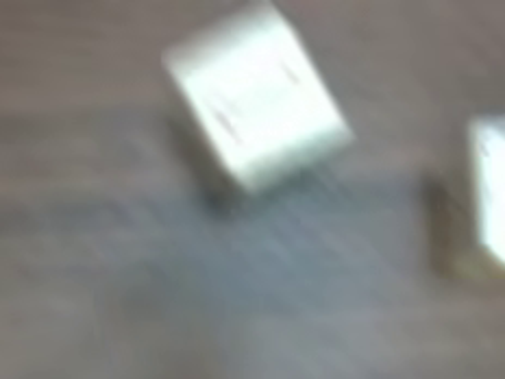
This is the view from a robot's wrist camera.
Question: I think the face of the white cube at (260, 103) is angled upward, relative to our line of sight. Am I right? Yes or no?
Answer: Yes

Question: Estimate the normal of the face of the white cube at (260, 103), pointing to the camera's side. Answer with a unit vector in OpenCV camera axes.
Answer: (0.08, -0.23, -0.97)

